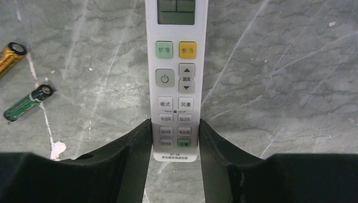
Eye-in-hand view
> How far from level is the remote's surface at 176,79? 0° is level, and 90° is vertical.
2 degrees
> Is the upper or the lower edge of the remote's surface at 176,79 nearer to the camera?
upper
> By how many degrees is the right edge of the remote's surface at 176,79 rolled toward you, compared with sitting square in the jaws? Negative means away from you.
0
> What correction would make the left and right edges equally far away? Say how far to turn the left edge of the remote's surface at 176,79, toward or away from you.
turn it 3 degrees toward me
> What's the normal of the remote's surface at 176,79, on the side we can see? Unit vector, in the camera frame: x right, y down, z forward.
(-0.03, 0.41, -0.91)
